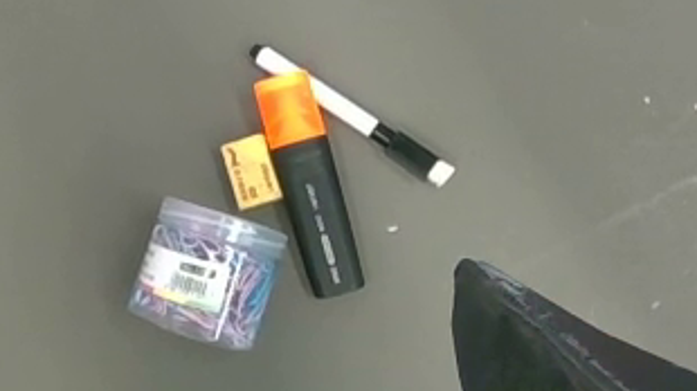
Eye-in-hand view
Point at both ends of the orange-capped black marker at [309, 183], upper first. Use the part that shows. [278, 74] and [340, 293]
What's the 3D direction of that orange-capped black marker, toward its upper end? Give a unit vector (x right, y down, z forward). (-0.27, -0.96, 0.00)
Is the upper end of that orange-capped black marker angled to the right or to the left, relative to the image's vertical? To the left
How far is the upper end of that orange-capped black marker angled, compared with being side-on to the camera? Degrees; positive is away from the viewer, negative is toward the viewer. 1
